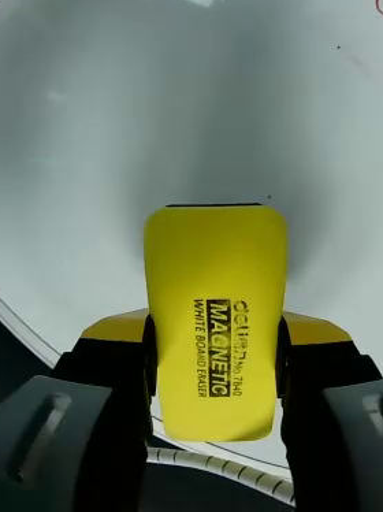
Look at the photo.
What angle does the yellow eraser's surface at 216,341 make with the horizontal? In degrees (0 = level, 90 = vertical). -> 2°.
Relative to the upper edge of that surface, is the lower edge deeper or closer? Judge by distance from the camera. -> Deeper.
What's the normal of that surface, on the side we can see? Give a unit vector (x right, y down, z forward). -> (-0.08, 0.19, -0.98)
